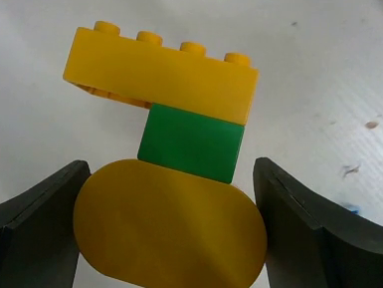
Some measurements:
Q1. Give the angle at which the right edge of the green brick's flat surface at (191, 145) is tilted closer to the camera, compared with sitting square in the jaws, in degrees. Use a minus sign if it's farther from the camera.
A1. 9

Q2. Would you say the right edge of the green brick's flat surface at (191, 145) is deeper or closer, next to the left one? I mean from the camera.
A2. closer

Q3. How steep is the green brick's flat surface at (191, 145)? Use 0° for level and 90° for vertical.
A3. 4 deg

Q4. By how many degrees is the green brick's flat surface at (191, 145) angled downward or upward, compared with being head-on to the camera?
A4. 6 deg up

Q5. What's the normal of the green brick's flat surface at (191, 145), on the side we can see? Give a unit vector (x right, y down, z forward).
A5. (-0.15, -0.10, -0.98)

